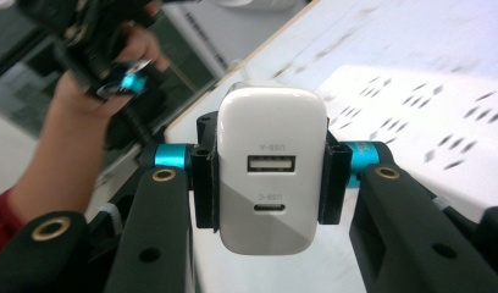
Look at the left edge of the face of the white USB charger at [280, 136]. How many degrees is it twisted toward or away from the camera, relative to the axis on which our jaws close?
away from the camera by 2 degrees

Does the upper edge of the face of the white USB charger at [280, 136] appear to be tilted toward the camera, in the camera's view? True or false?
true

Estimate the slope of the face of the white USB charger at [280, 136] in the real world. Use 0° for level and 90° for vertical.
70 degrees

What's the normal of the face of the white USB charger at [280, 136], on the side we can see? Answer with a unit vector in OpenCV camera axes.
[0.01, 0.26, -0.96]

